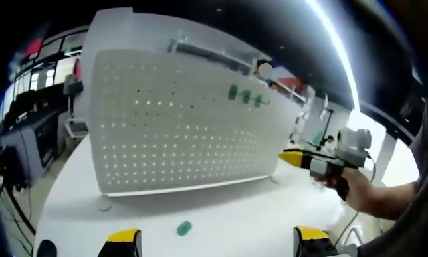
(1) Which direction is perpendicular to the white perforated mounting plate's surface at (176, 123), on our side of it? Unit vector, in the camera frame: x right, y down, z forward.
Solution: (0.46, 0.32, -0.82)
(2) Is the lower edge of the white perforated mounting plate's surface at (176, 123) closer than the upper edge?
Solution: no
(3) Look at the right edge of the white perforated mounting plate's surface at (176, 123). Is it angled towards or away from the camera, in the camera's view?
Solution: away from the camera
